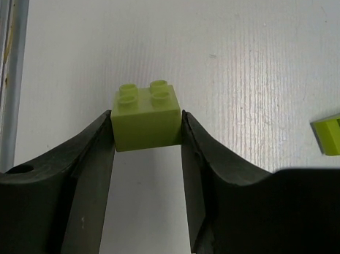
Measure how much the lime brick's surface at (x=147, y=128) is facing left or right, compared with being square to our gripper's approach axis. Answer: Right by 5 deg.
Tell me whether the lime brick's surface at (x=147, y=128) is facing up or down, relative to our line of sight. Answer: Down.
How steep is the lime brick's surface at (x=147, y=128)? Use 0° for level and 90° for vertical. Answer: 32 deg.
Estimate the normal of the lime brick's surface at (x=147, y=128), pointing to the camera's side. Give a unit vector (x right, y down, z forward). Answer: [0.10, 0.51, -0.86]
